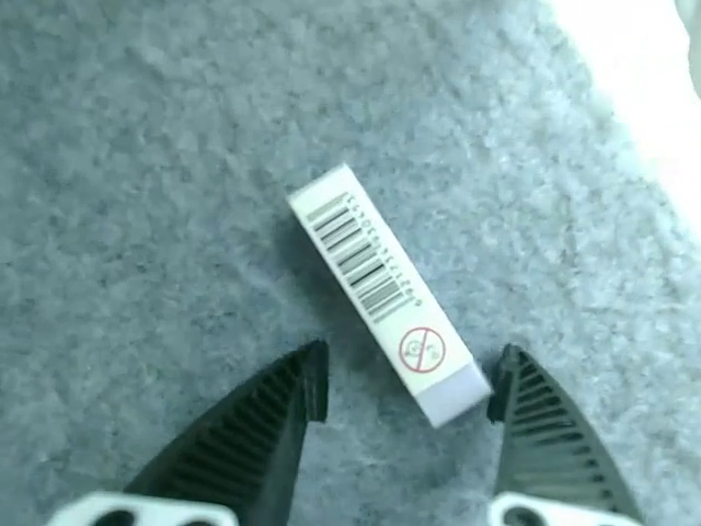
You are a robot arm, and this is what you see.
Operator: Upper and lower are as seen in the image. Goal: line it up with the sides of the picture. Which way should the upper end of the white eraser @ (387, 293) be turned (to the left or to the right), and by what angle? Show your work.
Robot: Ends: upper (316, 178); lower (462, 413)
Result: Turn it 32 degrees right.
